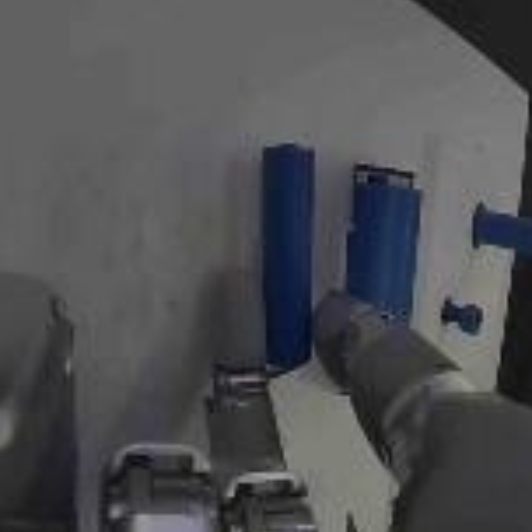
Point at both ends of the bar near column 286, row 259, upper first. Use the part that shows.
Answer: column 286, row 145 and column 288, row 372
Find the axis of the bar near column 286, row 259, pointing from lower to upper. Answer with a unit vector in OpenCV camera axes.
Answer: [-0.02, -0.99, -0.15]
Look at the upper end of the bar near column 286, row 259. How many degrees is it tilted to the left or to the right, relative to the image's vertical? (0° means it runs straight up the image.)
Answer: 0 deg.
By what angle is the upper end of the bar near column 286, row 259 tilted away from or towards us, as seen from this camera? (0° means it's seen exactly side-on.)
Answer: Towards us by 8 deg.
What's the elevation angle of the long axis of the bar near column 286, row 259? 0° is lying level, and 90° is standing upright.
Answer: 0 deg.
